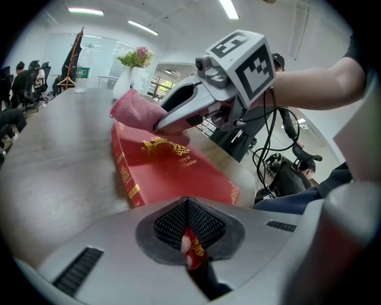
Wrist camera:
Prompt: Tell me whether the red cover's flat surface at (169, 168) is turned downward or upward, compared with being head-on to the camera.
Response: Up

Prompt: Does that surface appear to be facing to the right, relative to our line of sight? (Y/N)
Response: Y

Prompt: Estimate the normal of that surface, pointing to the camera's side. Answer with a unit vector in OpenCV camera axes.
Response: (0.43, -0.75, -0.50)

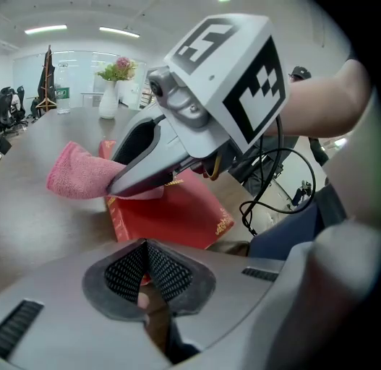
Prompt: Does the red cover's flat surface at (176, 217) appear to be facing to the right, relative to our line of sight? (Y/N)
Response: Y

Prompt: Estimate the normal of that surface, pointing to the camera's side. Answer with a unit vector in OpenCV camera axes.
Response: (0.44, -0.71, -0.55)

